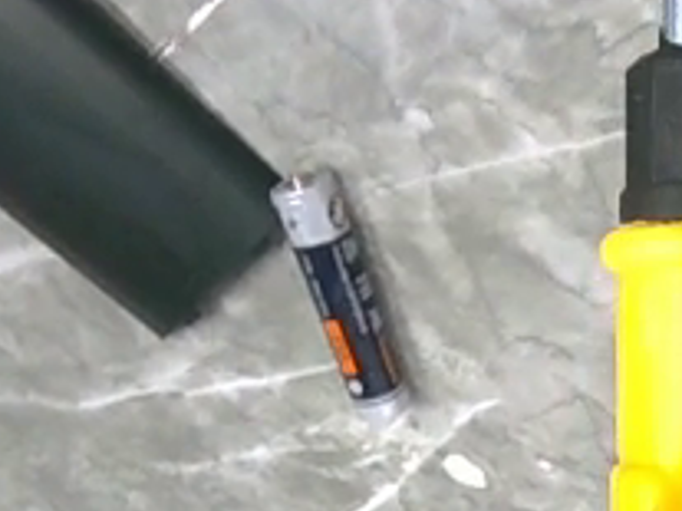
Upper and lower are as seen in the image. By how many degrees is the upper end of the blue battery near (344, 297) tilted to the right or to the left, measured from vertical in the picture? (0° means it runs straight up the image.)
Left by 19 deg.
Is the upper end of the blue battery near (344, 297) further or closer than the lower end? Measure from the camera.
Closer.
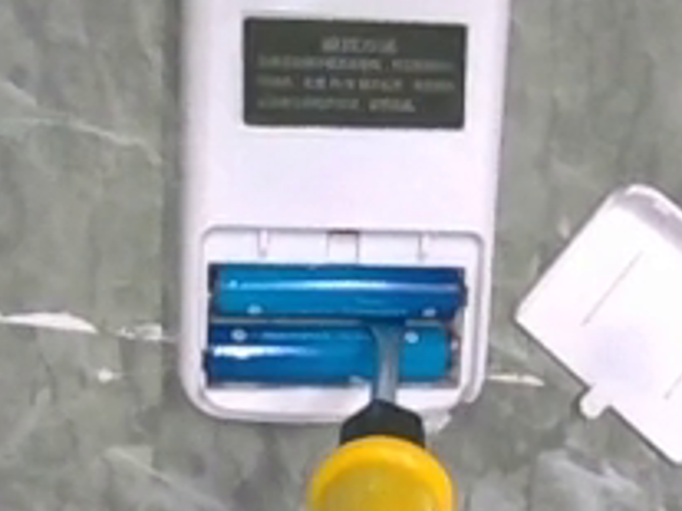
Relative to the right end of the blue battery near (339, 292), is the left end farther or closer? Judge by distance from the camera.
Closer.
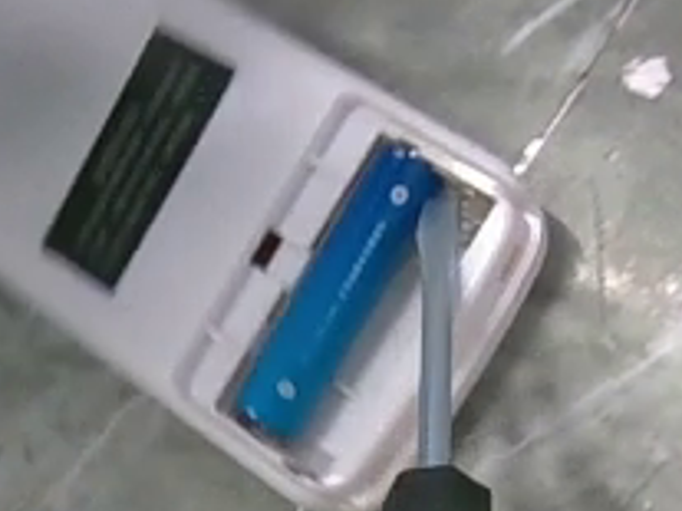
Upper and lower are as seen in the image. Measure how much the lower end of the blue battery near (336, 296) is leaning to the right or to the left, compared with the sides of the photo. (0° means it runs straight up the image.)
Left by 30 deg.
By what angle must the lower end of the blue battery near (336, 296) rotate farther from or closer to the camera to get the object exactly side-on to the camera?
Turn it farther from the camera by 2 deg.
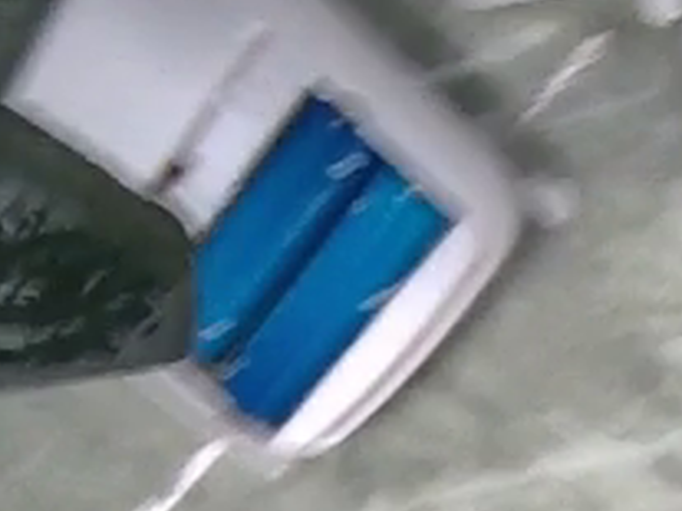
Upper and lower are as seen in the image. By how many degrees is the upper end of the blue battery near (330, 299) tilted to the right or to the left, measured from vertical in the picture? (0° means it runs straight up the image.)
Right by 39 deg.
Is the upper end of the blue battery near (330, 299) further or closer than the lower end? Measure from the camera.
Closer.
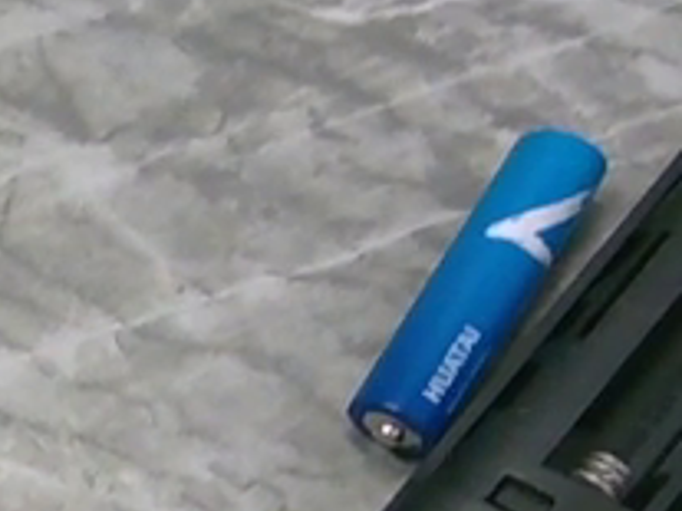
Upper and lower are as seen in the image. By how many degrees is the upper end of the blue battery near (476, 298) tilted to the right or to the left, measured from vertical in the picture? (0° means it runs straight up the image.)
Right by 32 deg.
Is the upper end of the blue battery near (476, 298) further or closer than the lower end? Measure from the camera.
Further.
